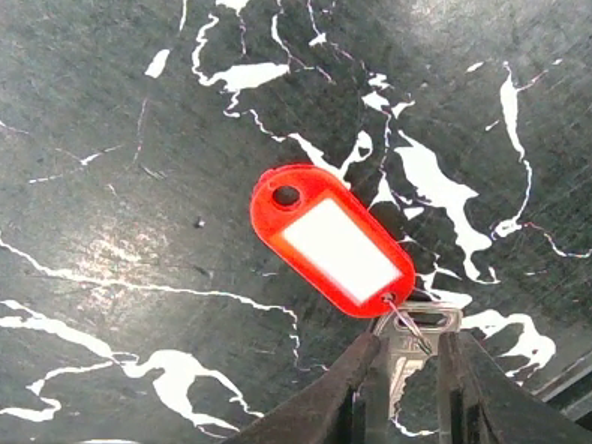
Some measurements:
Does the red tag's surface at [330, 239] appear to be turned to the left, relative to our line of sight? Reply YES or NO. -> NO
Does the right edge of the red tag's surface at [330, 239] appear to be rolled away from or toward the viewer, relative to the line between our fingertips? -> Away from the viewer
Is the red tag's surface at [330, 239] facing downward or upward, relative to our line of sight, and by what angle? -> 35° downward
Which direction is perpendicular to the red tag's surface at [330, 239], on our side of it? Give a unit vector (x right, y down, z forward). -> x=0.08, y=0.54, z=-0.84
